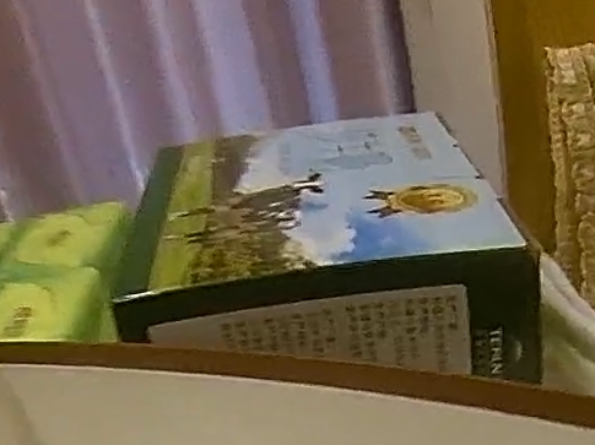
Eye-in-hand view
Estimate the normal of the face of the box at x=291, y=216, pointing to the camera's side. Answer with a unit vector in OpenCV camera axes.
(-0.16, -0.92, -0.35)
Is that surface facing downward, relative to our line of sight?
no
